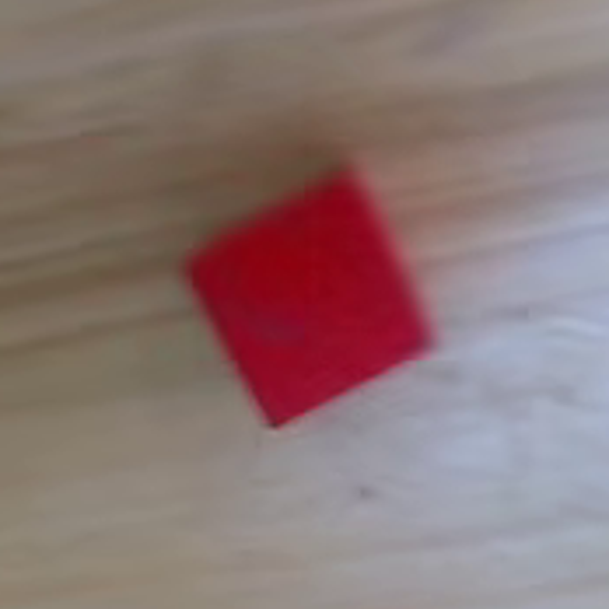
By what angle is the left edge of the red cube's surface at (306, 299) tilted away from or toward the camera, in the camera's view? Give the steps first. Normal (right, down, forward): [-0.06, 0.16, -0.99]
Result: away from the camera by 3°
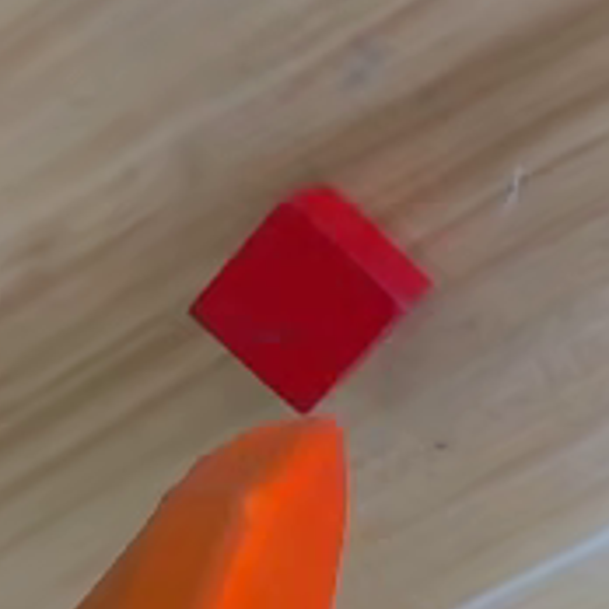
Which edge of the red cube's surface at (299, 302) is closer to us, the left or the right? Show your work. Normal (right, down, forward): [-0.28, 0.16, -0.95]
Result: the right edge
